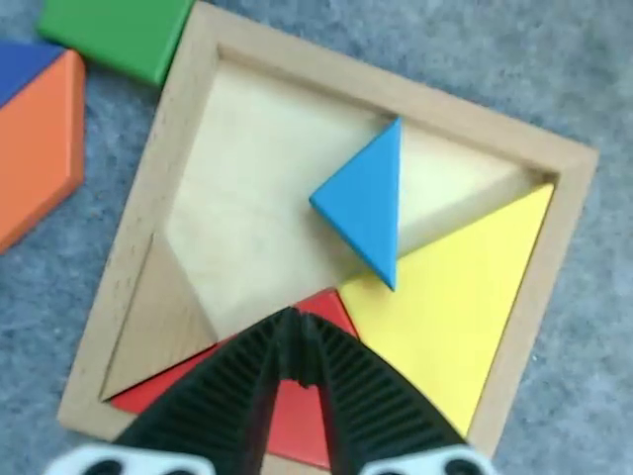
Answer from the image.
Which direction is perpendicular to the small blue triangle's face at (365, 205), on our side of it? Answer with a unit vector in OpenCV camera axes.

x=0.00, y=-0.06, z=-1.00

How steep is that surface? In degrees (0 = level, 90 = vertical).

8°.

